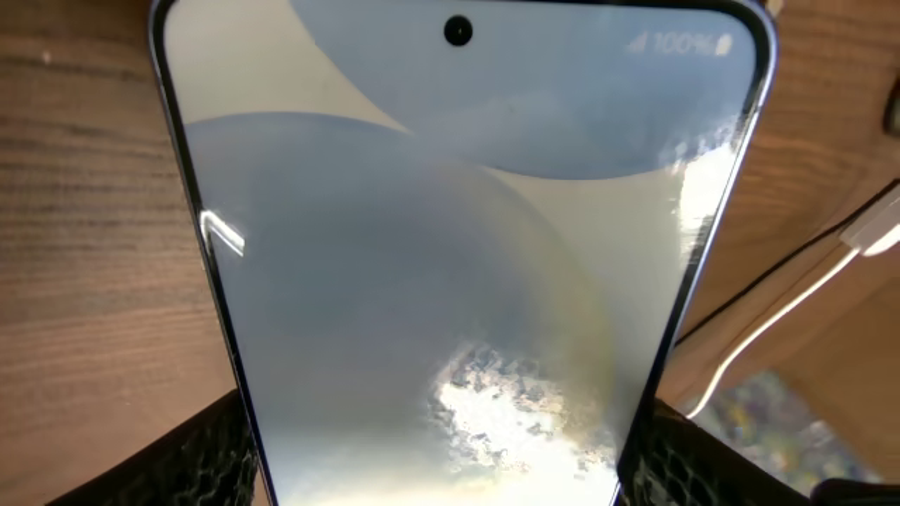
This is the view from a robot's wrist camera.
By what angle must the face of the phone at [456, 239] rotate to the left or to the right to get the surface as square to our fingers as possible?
turn it 1° right
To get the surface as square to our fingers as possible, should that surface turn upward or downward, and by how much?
0°
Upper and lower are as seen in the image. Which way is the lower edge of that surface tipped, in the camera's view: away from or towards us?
away
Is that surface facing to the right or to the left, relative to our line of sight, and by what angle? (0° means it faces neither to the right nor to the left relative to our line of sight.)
1° left
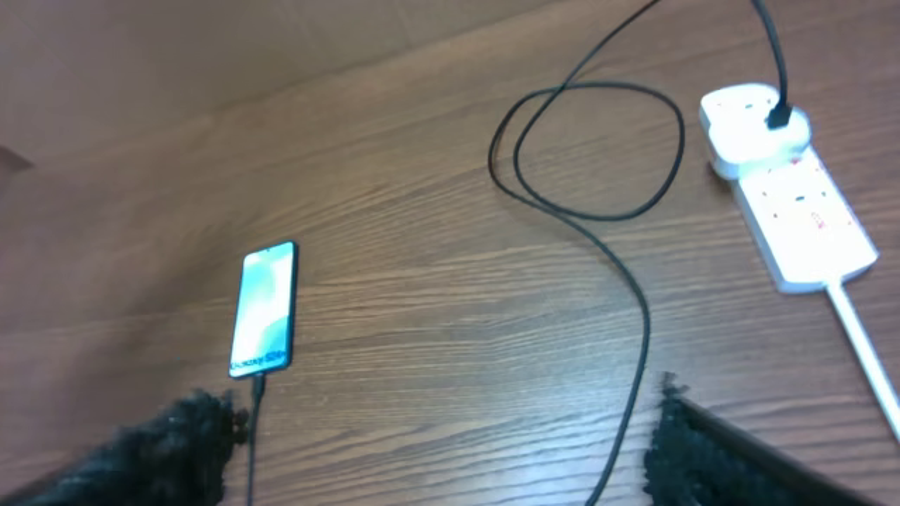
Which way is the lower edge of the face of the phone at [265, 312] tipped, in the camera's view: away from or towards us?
towards
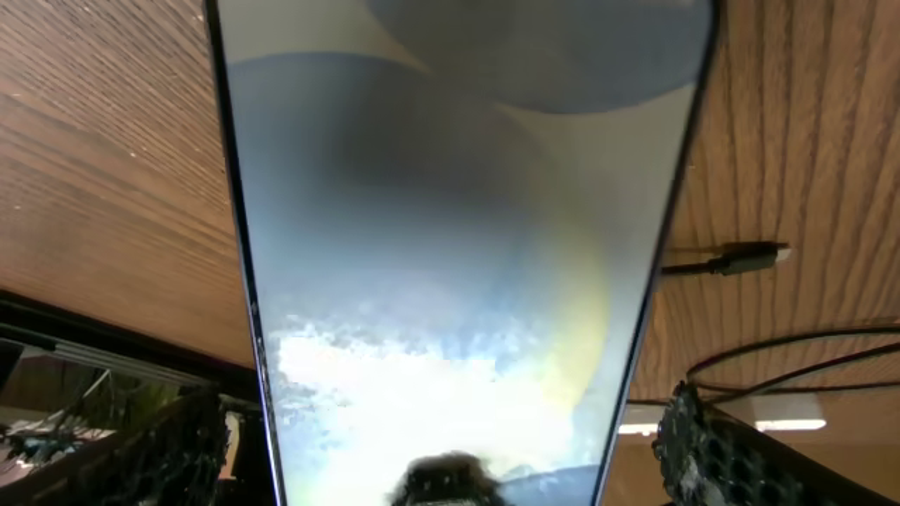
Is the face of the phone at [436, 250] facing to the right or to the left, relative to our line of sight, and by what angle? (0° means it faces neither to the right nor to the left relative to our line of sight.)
5° right
